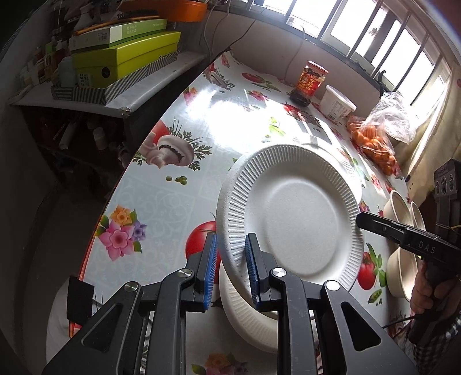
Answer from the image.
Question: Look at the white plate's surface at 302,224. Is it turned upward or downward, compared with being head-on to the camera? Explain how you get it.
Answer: Normal (right, down, forward): (0.27, -0.40, -0.88)
Result: upward

